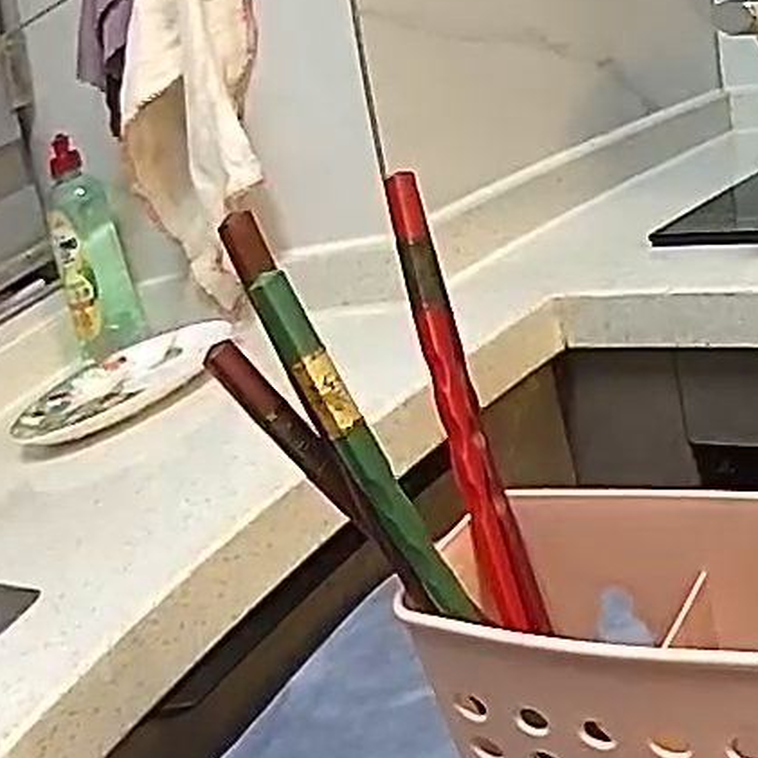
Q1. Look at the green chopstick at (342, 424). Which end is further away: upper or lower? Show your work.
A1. Ends: upper (229, 216); lower (468, 628)
Axis, lower to upper (right, down, forward): (-0.51, -0.85, -0.13)
Result: lower

